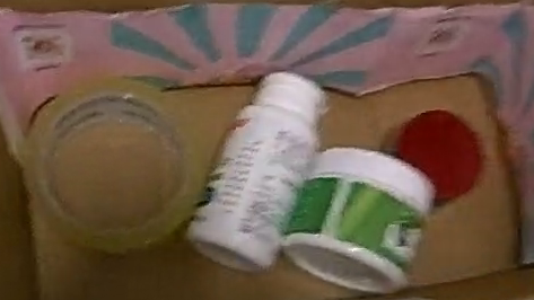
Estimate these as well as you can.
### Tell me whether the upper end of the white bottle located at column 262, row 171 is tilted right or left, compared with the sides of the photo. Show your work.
Ends: upper column 296, row 75; lower column 226, row 266
Result: Right.

